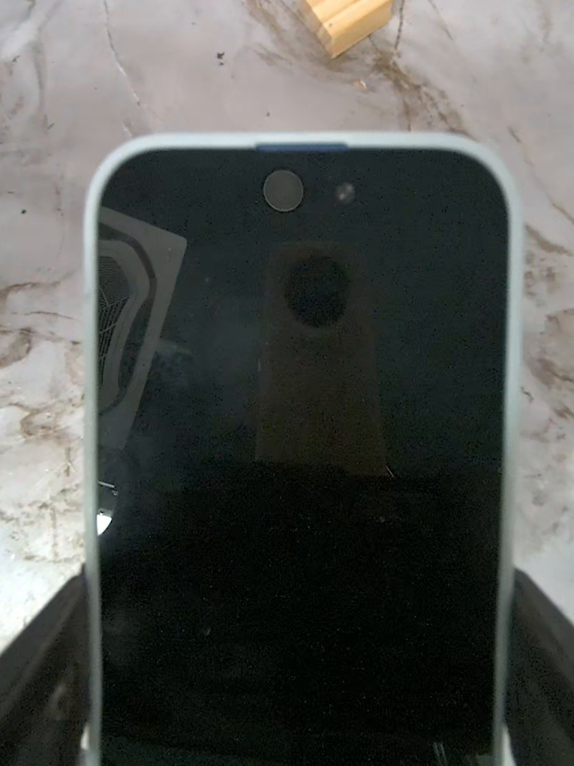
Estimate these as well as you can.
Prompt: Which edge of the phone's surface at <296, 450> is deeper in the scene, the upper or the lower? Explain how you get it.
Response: Normal (right, down, forward): x=-0.06, y=0.17, z=-0.98
Result: lower

